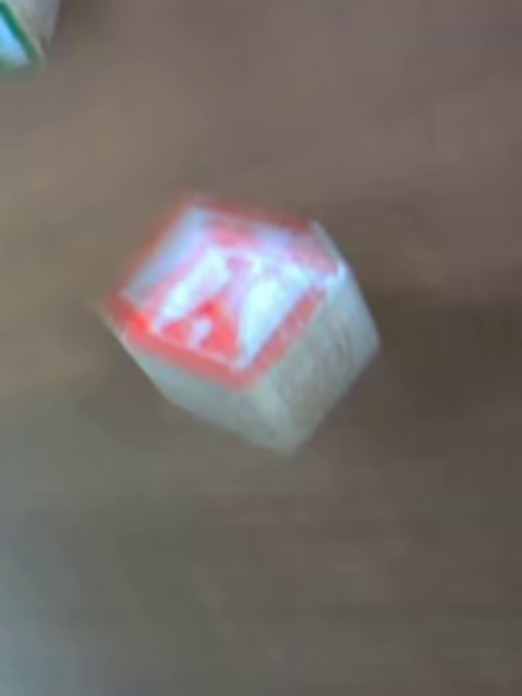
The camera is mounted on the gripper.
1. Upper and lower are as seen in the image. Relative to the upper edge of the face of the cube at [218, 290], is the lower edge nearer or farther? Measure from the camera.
nearer
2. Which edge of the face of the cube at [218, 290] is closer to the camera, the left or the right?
the right edge
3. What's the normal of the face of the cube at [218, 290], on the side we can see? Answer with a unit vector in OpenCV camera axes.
x=-0.22, y=-0.46, z=-0.86
